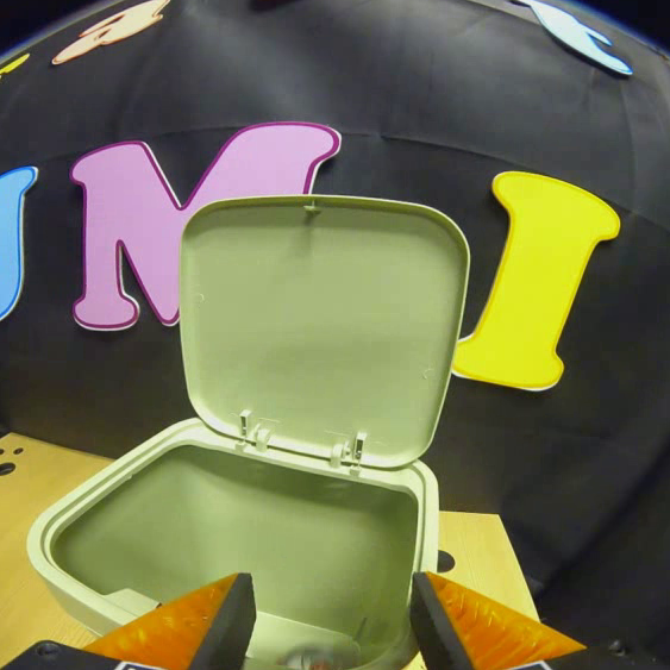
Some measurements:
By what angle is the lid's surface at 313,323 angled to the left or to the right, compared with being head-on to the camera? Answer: to the left by 21 degrees
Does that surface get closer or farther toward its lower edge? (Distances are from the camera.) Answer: farther
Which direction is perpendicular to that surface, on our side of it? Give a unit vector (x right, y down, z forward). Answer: (-0.29, 0.24, -0.92)
